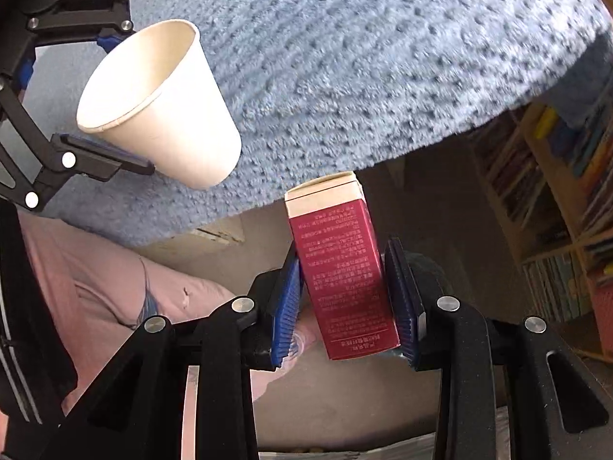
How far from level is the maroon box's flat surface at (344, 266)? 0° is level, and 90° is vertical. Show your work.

Normal (right, down, forward): x=-0.23, y=-0.04, z=-0.97
Up: x=-0.29, y=-0.17, z=-0.94
Result: 8 degrees

